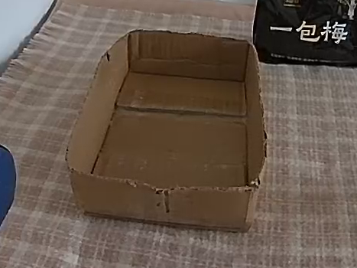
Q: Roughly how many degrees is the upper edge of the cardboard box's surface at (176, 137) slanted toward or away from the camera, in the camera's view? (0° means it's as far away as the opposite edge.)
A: Away by 49 degrees.
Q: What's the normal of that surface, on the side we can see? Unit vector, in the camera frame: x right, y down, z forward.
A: x=0.01, y=-0.76, z=-0.65
